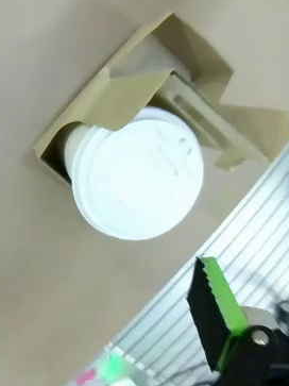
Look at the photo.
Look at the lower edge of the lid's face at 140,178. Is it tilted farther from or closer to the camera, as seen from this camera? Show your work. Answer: Normal (right, down, forward): [0.30, 0.29, -0.91]
Result: farther
